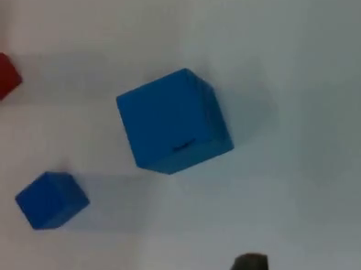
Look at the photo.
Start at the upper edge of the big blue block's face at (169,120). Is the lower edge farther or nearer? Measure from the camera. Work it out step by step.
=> Normal (right, down, forward): [-0.35, -0.21, -0.91]
Result: Nearer.
